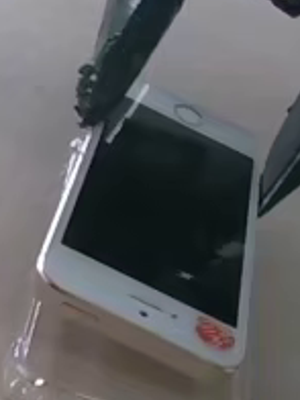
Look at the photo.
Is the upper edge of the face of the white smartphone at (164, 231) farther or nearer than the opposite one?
Farther

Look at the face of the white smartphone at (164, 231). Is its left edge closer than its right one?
Yes

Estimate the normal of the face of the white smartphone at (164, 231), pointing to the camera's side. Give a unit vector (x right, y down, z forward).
[0.37, -0.76, -0.53]

